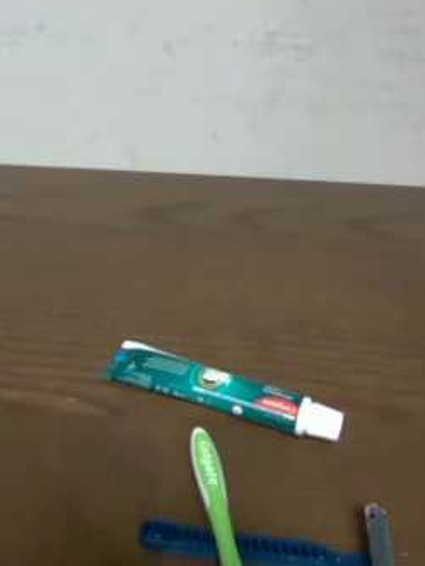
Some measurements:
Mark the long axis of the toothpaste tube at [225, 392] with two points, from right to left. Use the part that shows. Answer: [341, 427] and [112, 357]
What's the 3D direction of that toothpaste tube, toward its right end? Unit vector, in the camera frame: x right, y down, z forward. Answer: x=0.92, y=0.22, z=-0.33
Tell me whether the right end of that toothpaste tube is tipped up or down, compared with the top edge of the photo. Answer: Down
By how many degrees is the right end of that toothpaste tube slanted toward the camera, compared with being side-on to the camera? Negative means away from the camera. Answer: 16
